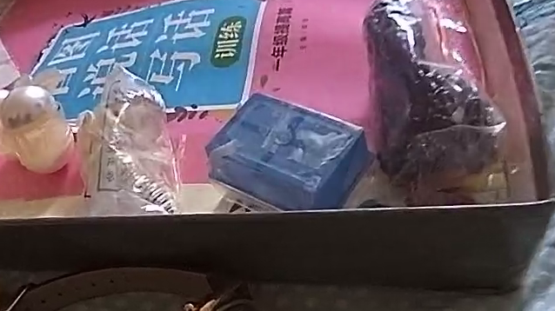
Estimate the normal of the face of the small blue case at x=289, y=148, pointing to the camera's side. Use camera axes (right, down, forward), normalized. [-0.19, -0.66, -0.73]
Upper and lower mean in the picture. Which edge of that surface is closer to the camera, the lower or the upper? Lower
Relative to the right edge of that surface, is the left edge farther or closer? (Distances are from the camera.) Farther
